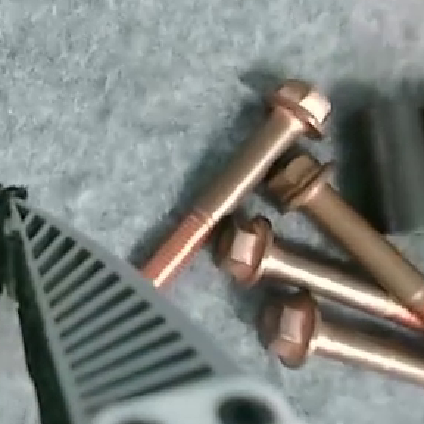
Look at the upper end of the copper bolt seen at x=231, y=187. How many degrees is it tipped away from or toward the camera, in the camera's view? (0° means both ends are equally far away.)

6 degrees away

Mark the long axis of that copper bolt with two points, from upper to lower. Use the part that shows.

x=316, y=90 and x=149, y=279

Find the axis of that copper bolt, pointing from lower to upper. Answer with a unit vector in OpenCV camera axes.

(0.65, -0.76, 0.06)

